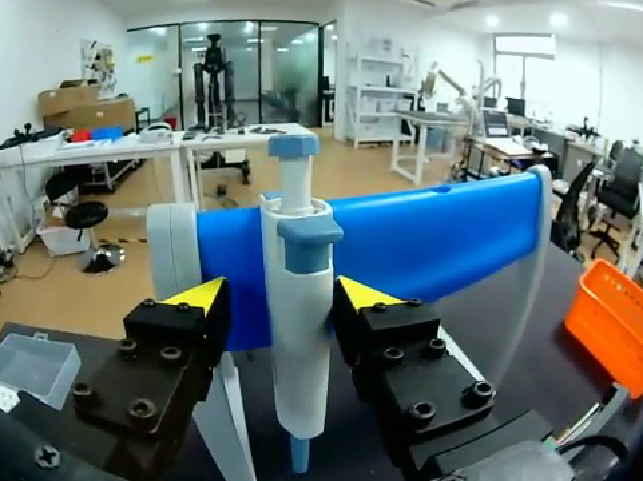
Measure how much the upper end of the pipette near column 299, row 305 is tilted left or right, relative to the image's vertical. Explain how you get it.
Ends: upper column 294, row 132; lower column 299, row 472
Result: Left by 1°
